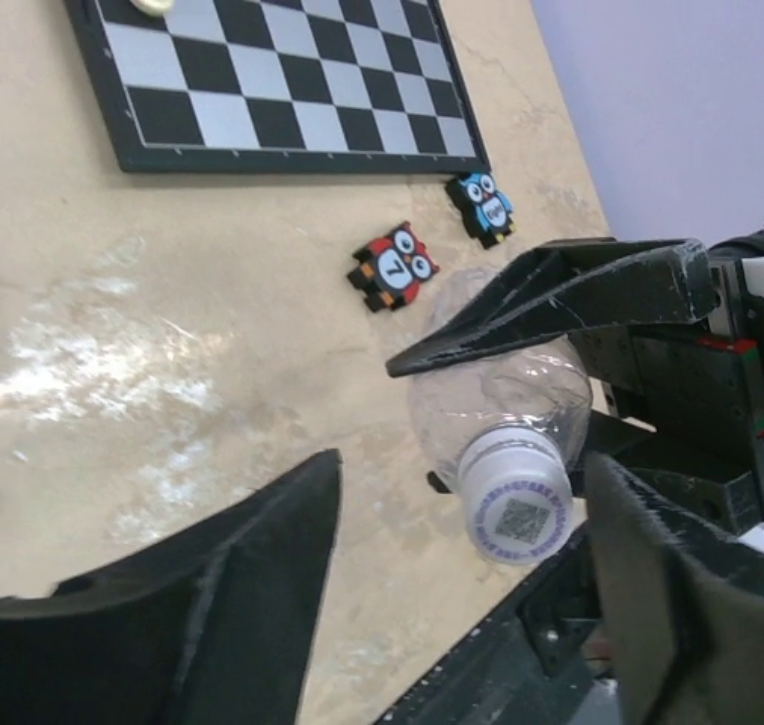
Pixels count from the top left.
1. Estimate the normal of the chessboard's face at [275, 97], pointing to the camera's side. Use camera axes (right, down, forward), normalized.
(0.57, -0.20, -0.80)
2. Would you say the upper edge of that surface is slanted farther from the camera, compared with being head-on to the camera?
yes
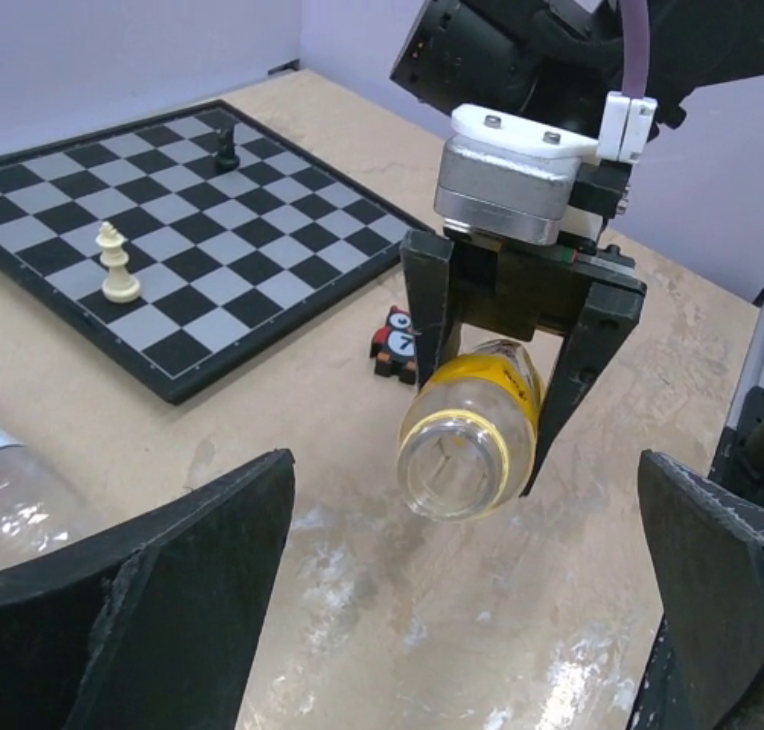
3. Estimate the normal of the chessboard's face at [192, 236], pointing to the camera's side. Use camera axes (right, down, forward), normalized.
(0.12, -0.66, -0.74)
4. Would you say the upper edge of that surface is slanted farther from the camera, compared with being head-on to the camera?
yes
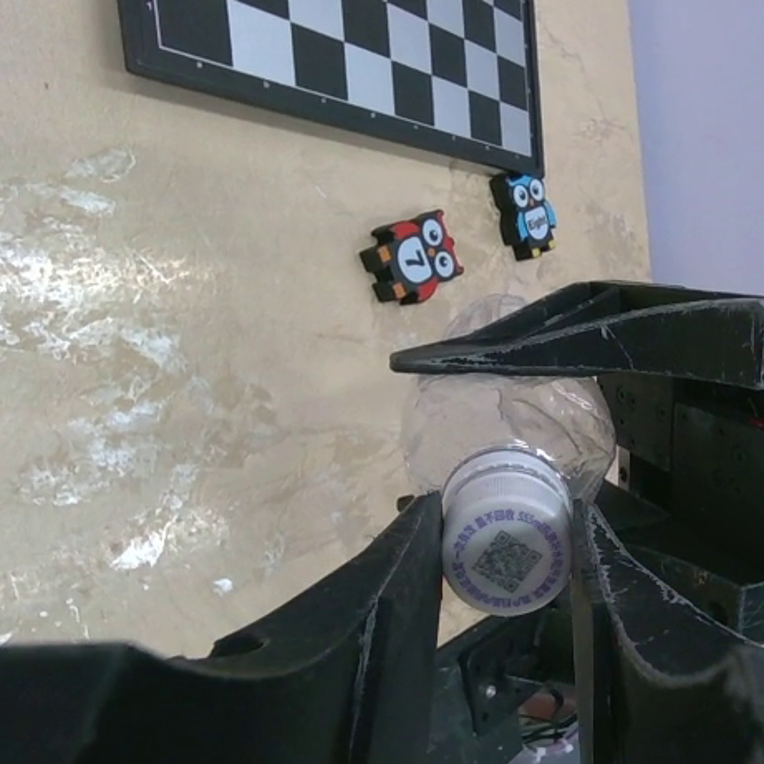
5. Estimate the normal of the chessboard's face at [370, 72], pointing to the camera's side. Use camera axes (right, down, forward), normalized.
(0.62, -0.01, -0.78)
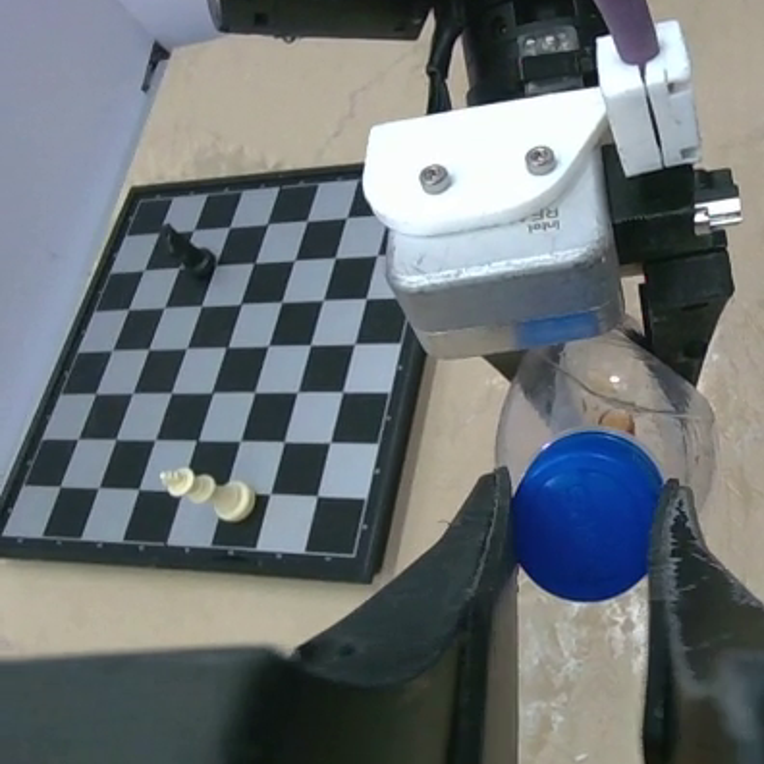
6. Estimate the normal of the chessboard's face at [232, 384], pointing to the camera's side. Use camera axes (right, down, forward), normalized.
(-0.50, -0.39, -0.77)
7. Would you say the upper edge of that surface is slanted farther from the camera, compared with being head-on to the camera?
yes
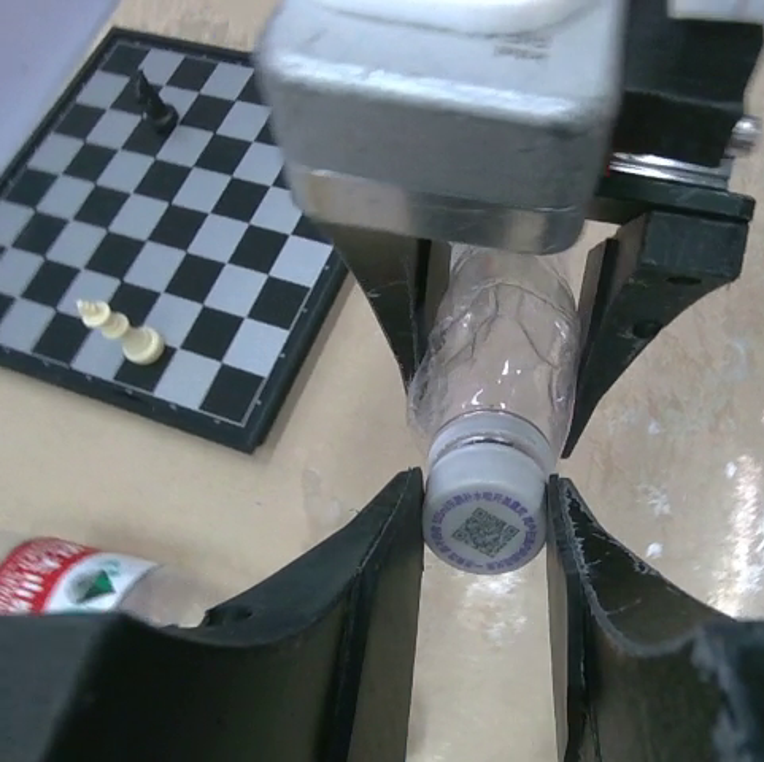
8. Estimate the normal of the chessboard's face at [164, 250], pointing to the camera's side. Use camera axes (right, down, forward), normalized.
(-0.28, -0.37, -0.89)
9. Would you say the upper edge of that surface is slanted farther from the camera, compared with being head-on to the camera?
yes
